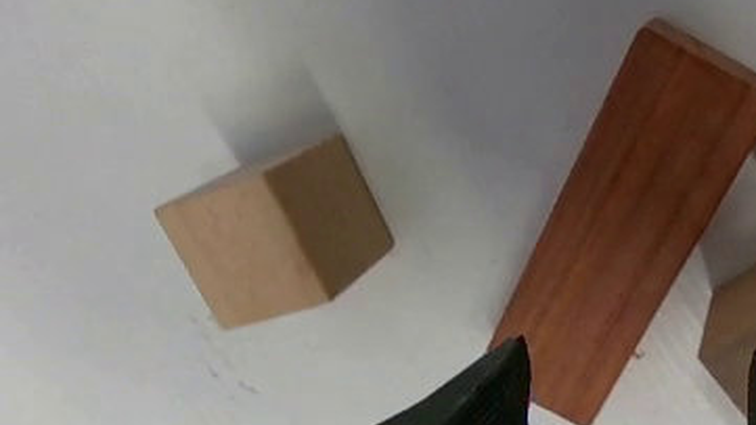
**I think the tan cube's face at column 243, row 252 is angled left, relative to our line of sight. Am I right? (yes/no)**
yes

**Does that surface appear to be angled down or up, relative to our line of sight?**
down

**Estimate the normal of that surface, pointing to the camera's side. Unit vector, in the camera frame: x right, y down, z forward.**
[-0.44, 0.36, -0.82]

